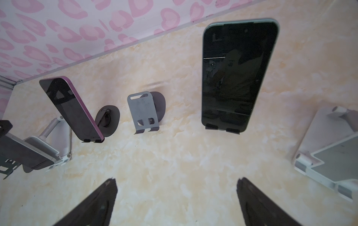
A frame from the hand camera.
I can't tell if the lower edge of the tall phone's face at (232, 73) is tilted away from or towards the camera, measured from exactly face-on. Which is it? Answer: Away
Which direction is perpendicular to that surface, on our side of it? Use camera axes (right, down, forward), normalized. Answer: x=-0.31, y=0.66, z=-0.69
